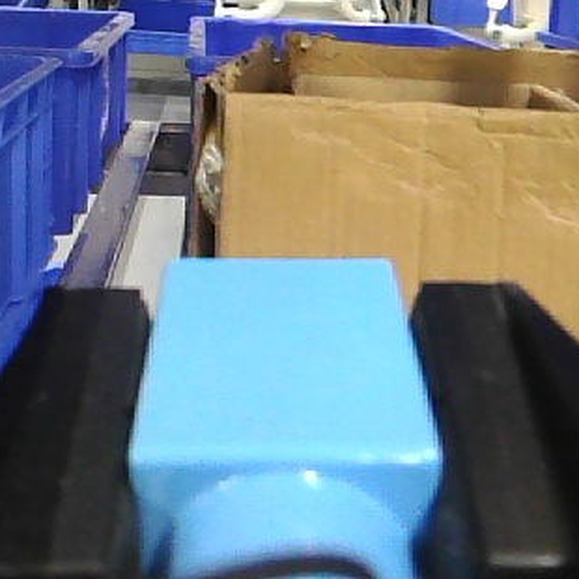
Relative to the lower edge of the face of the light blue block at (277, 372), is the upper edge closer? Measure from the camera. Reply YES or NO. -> NO
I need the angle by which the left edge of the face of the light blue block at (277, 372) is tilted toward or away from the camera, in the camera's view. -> Toward by 3°.
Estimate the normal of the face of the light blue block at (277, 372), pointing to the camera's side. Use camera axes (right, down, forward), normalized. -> (0.04, -0.84, -0.54)
